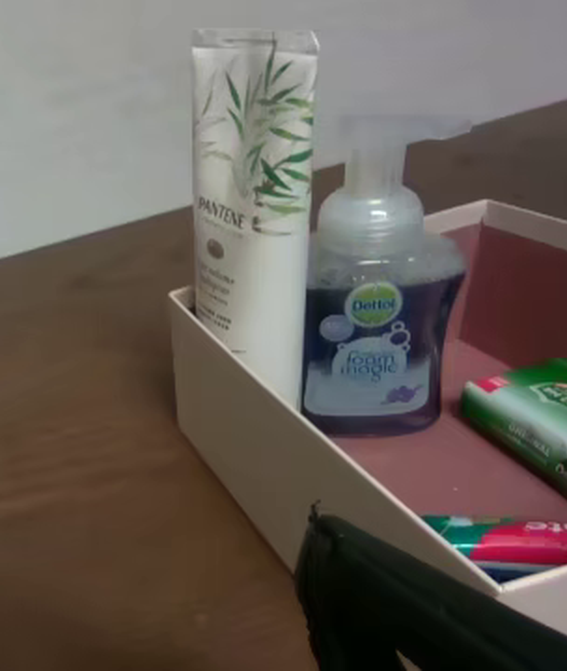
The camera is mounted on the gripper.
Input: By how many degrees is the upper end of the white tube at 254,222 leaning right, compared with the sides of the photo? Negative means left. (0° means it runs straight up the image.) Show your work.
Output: Ends: upper 249,20; lower 256,408
Result: -1
